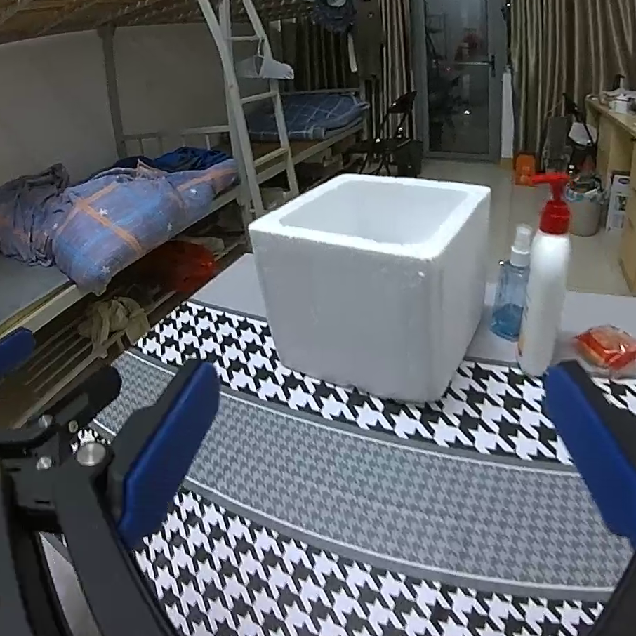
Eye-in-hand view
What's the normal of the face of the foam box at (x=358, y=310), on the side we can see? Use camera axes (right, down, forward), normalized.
x=-0.53, y=0.56, z=-0.64
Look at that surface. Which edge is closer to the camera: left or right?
Right.
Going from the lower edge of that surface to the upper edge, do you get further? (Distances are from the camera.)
No.
